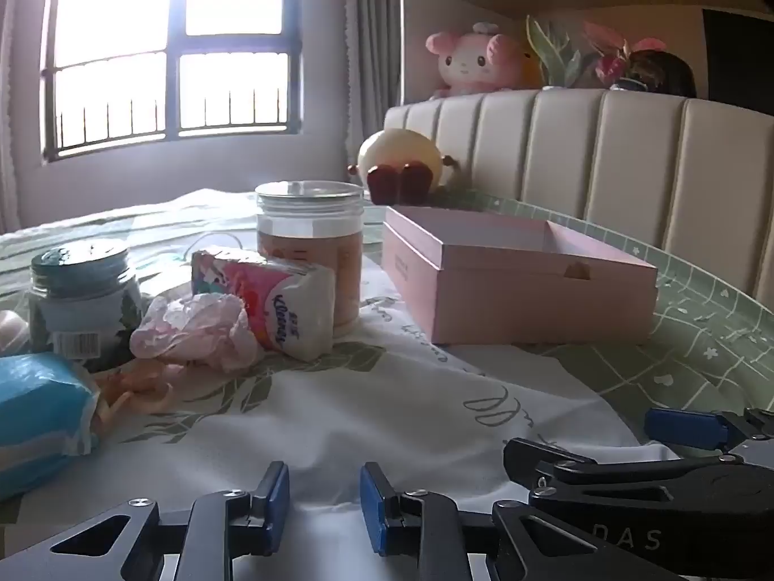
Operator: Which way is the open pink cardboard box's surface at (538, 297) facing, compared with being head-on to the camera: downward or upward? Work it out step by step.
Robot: Normal (right, down, forward): x=0.18, y=0.23, z=-0.96
Result: downward
